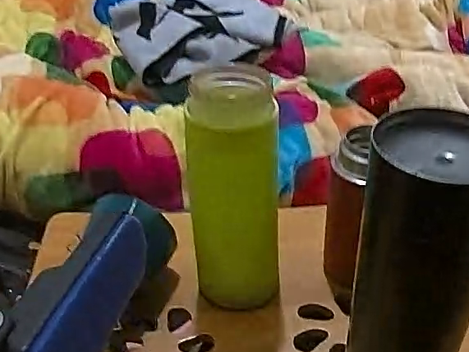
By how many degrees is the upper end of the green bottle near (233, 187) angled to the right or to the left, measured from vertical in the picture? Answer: Left by 2 degrees
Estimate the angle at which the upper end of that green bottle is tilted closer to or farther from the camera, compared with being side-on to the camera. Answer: Closer by 36 degrees
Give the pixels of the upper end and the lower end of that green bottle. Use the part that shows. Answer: (232, 65) and (240, 309)
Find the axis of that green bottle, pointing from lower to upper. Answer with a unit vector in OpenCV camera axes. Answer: (-0.01, -0.85, -0.53)
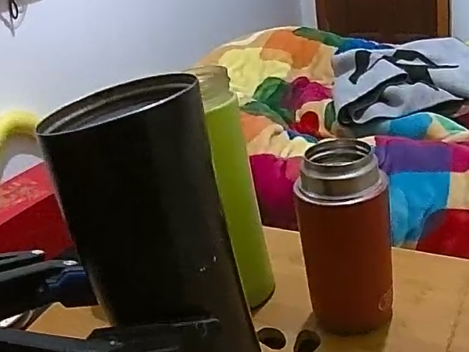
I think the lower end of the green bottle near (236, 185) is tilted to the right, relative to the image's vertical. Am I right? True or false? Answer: True
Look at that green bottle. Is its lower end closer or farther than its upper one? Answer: Farther
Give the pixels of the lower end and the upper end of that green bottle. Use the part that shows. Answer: (265, 307) and (213, 62)
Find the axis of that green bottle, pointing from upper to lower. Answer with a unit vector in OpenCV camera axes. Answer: (0.20, 0.90, 0.38)
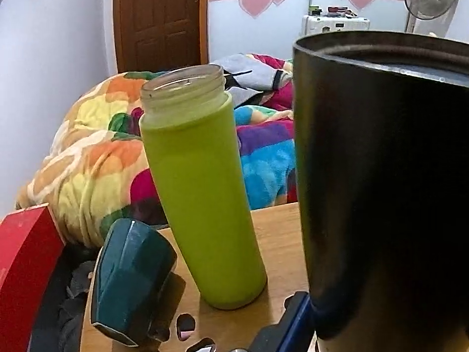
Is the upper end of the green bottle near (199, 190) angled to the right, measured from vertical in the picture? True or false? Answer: False
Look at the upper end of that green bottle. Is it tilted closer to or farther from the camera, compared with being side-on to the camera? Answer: Closer
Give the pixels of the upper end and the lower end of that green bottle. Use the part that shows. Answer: (176, 69) and (241, 306)
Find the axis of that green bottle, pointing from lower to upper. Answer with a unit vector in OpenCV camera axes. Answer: (-0.19, -0.86, -0.48)
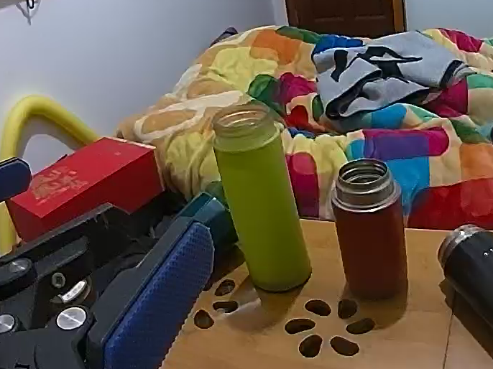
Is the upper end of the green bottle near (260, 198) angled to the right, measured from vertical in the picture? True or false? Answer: False
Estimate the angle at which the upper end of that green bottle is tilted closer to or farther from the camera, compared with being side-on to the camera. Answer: Closer by 31 degrees
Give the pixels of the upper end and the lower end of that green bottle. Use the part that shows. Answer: (239, 105) and (286, 290)
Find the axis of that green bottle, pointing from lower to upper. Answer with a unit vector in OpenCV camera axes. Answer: (-0.21, -0.86, -0.46)
